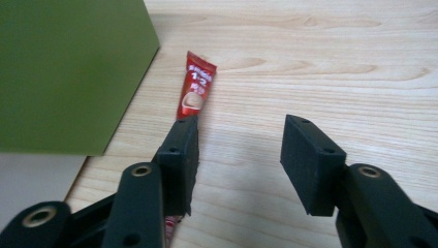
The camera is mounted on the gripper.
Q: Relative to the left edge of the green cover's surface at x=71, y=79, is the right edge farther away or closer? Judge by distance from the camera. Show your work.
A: Normal (right, down, forward): (0.97, 0.09, -0.21)
Result: farther away
